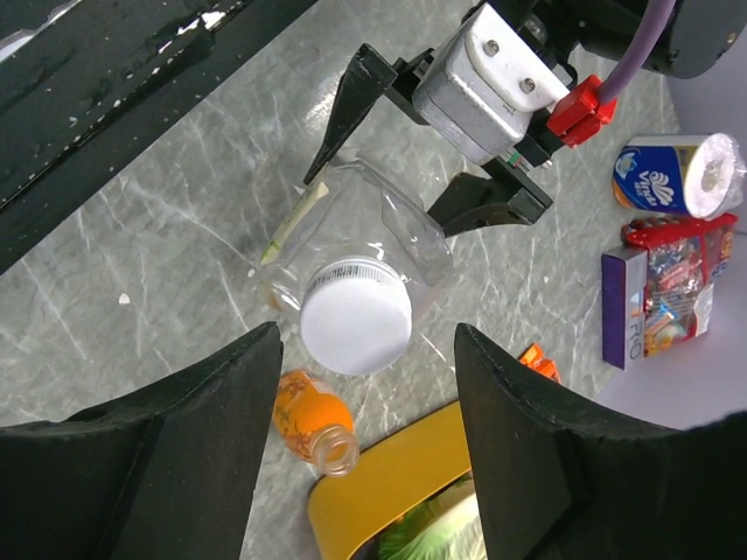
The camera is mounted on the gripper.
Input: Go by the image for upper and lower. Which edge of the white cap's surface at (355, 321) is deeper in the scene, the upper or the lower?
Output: lower
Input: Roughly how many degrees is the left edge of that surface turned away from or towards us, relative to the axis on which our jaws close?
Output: 0 deg
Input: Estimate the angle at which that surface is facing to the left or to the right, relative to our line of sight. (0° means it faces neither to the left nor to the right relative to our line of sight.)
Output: left by 5 deg
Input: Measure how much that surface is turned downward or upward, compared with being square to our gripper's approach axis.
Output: up by 29 deg
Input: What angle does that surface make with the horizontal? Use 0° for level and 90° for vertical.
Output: 30 deg
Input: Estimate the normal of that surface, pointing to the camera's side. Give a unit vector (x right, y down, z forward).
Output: (-0.04, 0.37, -0.93)
